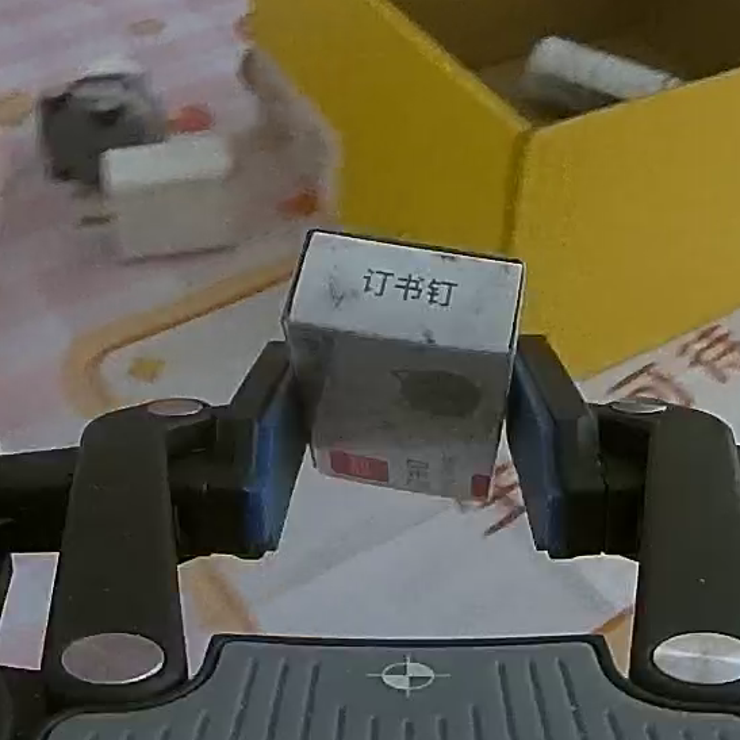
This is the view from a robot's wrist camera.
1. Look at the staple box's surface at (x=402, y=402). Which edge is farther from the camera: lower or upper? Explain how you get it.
Normal (right, down, forward): (-0.20, 0.76, -0.62)
Result: Lower
